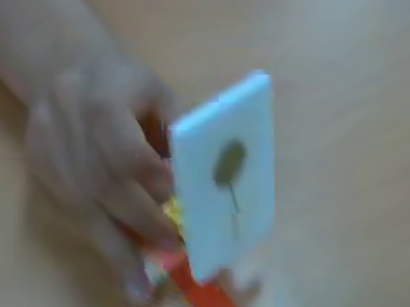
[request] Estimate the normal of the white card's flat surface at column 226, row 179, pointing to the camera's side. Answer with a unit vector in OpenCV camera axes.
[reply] x=0.70, y=0.36, z=-0.61
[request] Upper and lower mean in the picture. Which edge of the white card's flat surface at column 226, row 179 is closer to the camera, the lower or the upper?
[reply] upper
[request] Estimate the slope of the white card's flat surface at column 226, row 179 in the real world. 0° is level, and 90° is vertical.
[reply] 78 deg
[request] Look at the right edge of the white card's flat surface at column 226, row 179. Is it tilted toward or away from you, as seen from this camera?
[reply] away
